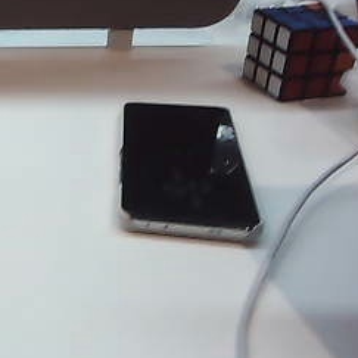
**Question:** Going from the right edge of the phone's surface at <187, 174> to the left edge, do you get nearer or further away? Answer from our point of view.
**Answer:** nearer

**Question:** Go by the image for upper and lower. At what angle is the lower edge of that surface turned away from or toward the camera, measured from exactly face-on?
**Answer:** 60° toward

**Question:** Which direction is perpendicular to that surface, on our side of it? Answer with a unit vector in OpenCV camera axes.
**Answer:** (0.12, -0.86, -0.50)

